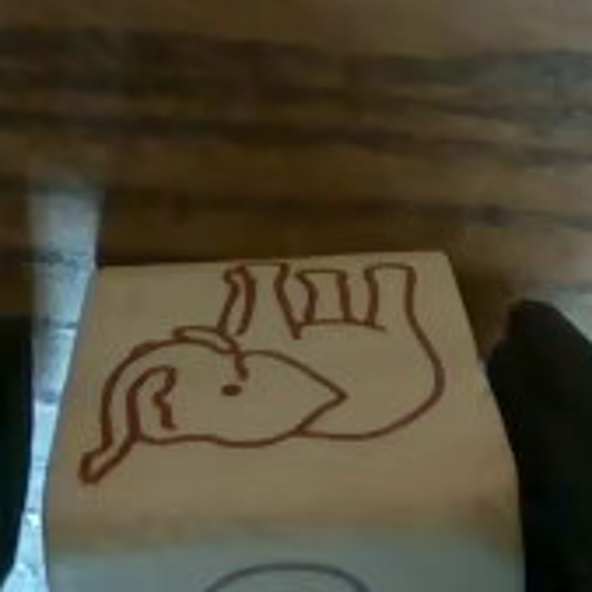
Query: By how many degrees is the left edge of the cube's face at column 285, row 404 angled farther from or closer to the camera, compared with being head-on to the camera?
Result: 1 degree farther from the camera
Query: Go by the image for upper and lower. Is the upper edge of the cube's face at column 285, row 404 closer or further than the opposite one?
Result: further
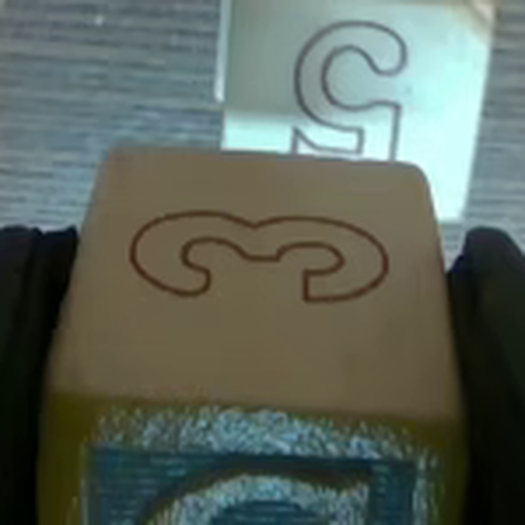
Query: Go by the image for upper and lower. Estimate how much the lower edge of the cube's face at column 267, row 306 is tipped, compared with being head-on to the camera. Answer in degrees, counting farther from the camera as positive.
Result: -46
